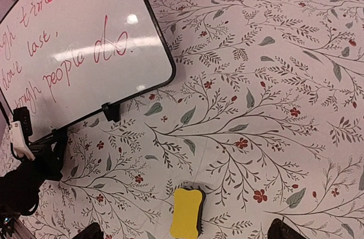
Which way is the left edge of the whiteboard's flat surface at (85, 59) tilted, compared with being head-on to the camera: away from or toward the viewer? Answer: Away from the viewer.
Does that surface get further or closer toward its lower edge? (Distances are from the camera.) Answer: Further.
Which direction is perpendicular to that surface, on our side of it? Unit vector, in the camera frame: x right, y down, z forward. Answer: [-0.17, 0.40, -0.90]
